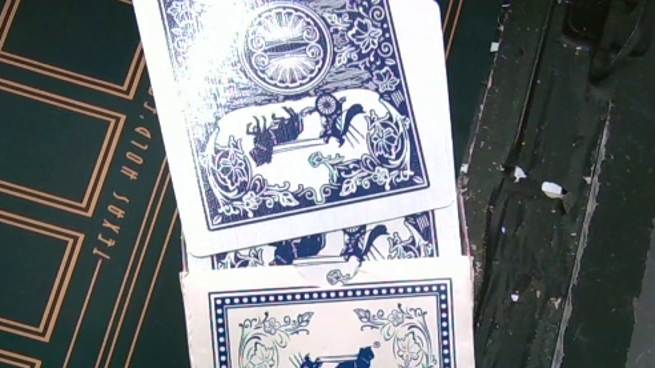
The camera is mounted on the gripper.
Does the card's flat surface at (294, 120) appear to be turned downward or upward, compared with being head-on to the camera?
Up.
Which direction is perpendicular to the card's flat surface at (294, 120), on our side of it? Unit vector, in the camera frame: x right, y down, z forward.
(0.04, -0.29, -0.95)
